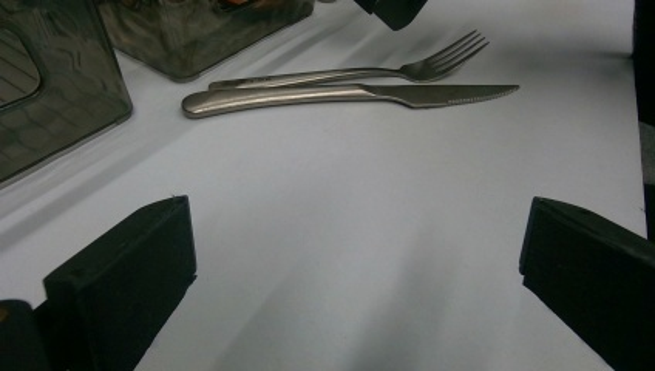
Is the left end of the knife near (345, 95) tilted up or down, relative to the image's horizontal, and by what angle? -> 1 degree down
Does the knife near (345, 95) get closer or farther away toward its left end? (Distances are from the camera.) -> closer
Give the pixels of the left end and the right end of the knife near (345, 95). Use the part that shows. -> (181, 99) and (517, 93)
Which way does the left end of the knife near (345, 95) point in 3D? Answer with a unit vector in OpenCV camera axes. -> (-0.97, 0.07, -0.21)
